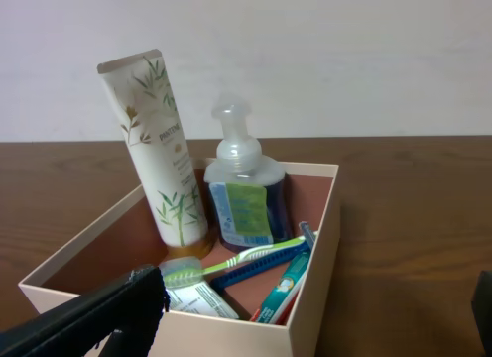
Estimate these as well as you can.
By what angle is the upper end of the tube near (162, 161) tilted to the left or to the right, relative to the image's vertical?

to the left by 18 deg

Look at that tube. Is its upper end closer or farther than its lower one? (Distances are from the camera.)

closer

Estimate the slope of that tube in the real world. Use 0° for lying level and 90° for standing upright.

85 deg

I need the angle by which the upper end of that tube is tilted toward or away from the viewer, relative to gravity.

away from the viewer by 5 deg

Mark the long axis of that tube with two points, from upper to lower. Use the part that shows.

(128, 52) and (194, 259)

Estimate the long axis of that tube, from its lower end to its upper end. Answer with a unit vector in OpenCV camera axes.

(-0.18, -0.90, -0.41)

